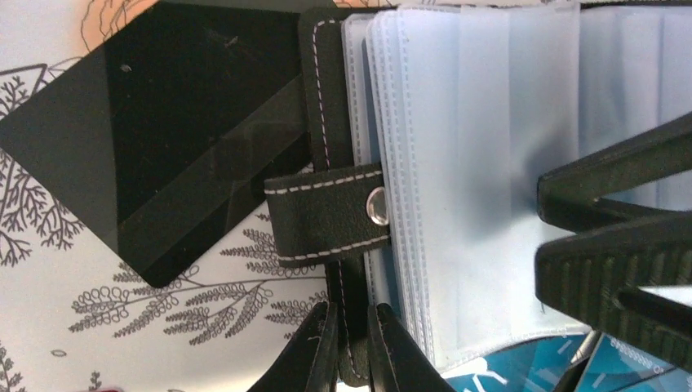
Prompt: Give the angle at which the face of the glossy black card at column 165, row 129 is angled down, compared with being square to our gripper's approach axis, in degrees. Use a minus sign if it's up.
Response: -19

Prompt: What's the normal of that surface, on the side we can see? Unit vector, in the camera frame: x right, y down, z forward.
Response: [0.21, 0.10, -0.97]

